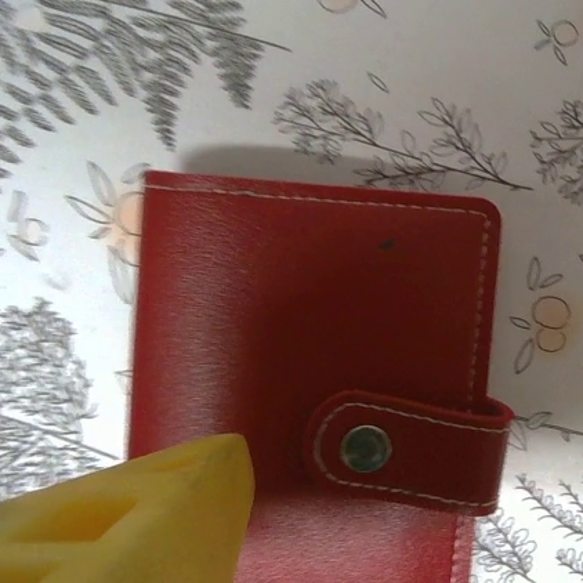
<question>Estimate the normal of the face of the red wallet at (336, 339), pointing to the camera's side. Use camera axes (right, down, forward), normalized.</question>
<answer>[-0.27, 0.09, -0.96]</answer>
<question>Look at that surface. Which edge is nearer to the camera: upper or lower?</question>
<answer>Upper.</answer>
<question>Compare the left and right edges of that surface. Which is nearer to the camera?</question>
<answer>Right.</answer>
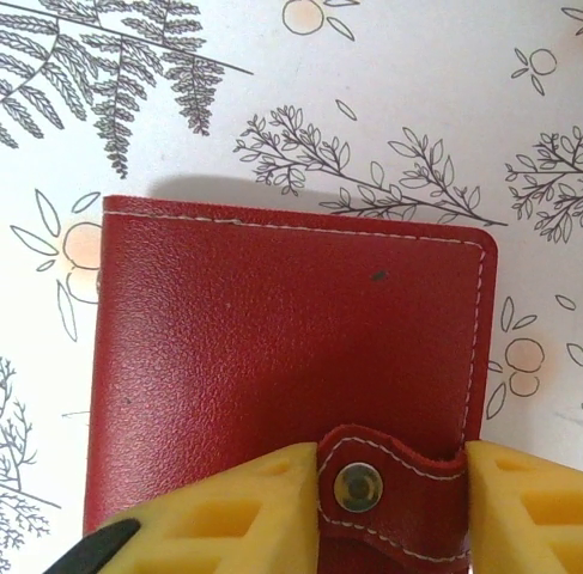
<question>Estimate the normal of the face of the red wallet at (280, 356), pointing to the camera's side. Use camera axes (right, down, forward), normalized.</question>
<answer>[-0.13, 0.08, -0.99]</answer>
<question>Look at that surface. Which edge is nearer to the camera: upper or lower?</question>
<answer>Upper.</answer>
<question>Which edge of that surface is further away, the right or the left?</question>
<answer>Left.</answer>
